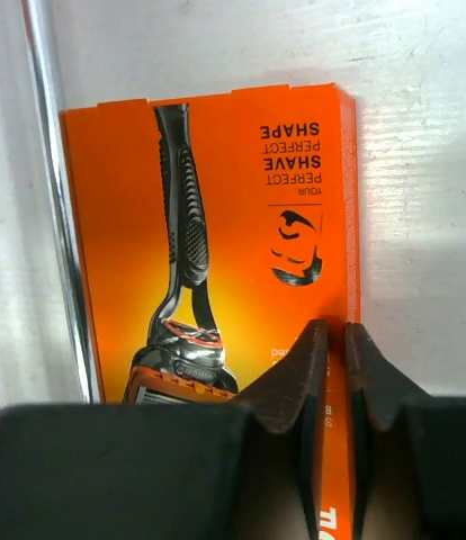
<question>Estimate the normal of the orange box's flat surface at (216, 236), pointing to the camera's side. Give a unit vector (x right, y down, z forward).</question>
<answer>(-0.42, 0.21, -0.88)</answer>
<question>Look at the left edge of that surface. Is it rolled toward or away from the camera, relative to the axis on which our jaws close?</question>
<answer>Away</answer>
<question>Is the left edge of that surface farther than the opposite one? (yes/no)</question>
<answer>Yes</answer>
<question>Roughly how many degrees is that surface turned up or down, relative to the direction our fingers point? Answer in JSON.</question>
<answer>{"direction": "up", "degrees": 38}</answer>
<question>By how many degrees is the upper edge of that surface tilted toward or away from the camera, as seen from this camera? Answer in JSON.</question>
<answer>{"direction": "toward", "degrees": 9}</answer>
